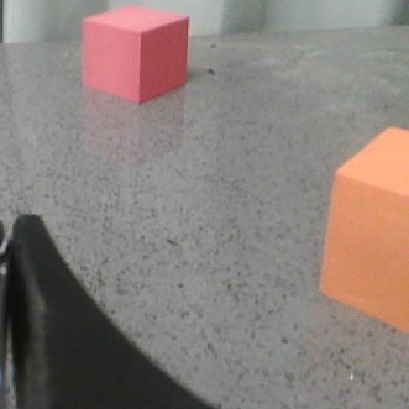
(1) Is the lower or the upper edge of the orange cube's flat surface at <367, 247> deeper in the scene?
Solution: Lower
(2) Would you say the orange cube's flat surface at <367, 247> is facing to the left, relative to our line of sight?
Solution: Yep
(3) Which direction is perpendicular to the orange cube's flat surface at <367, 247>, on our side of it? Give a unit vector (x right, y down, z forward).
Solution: (-0.57, 0.41, -0.72)
